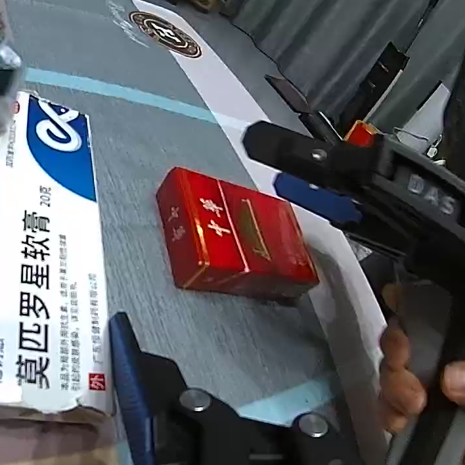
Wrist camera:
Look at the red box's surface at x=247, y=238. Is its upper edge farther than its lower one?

Yes.

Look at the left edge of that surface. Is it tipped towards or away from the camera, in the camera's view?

Towards.

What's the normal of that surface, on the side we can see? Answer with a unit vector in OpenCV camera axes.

[0.63, -0.54, -0.55]

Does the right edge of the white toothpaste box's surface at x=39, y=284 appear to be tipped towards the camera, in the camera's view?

No.

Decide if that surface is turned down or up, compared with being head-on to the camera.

Up.

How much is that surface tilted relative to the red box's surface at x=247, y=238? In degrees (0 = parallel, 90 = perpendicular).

2°.

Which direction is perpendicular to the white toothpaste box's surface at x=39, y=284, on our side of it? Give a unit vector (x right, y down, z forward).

[0.60, -0.57, -0.56]

